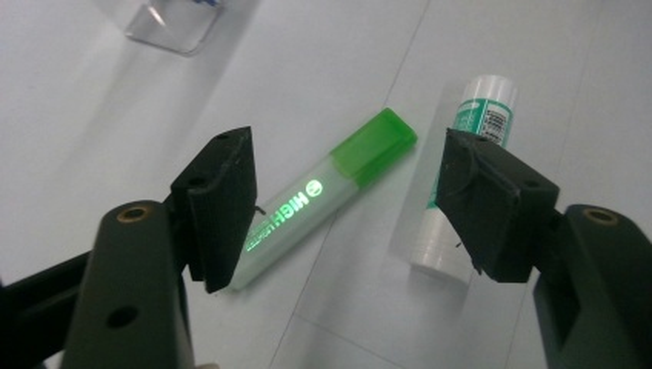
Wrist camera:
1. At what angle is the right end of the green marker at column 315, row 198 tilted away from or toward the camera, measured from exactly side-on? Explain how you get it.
Ends: right column 404, row 122; left column 222, row 278
Axis, left to right (right, down, forward): [0.76, -0.64, 0.11]
Result: Away by 4°
